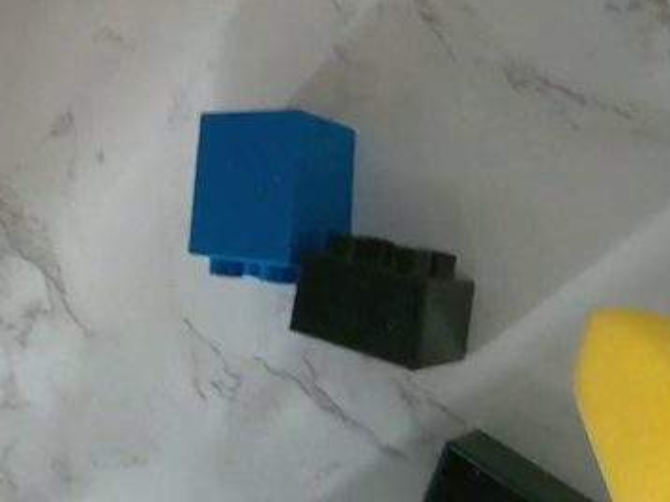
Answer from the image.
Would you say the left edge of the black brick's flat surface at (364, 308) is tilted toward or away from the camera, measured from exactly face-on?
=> Away.
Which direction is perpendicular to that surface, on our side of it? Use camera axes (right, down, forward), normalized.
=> [-0.47, -0.01, -0.88]
